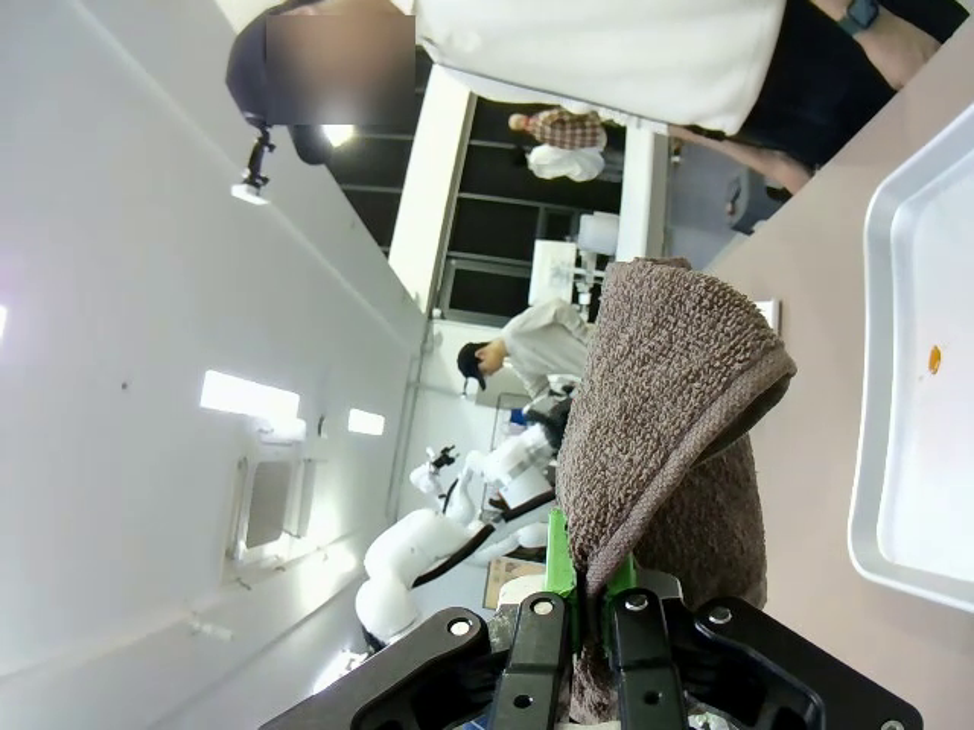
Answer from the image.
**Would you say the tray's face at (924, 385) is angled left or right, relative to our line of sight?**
Left.

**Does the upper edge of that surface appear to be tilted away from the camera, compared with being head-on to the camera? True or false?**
True.

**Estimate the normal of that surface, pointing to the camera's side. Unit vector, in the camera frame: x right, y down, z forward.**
x=-0.99, y=-0.15, z=0.06

